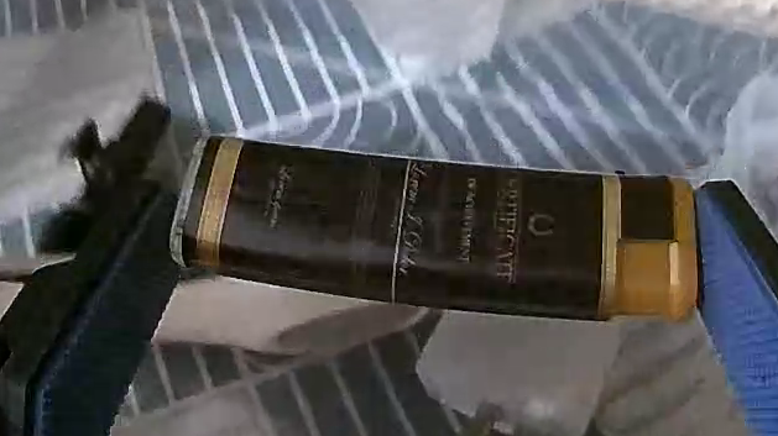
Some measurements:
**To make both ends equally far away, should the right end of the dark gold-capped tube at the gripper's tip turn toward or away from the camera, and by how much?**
turn it 1° away from the camera

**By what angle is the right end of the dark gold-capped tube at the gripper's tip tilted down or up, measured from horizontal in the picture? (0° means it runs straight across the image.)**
6° down

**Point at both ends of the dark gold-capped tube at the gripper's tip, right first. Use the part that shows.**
x=703, y=256 and x=175, y=200

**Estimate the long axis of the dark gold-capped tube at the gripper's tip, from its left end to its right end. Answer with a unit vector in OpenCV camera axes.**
(0.99, 0.12, -0.09)

